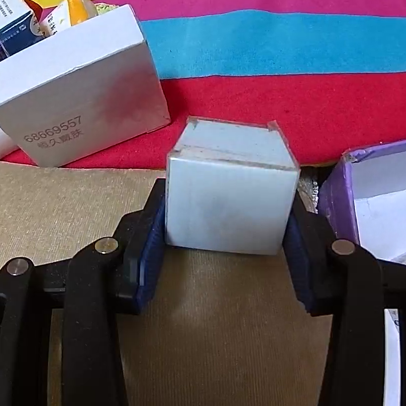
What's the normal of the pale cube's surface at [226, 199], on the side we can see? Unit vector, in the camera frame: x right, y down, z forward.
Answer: [-0.08, 0.46, -0.88]
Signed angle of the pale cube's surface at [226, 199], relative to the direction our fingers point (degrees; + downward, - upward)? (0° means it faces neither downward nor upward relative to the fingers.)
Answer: -5
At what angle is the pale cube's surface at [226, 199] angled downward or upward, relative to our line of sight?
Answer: Downward by 27°.
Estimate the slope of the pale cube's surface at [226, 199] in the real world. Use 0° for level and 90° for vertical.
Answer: 43°.
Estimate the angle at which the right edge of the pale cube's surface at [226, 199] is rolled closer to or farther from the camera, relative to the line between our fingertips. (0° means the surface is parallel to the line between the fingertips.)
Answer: Closer to the camera by 1°.
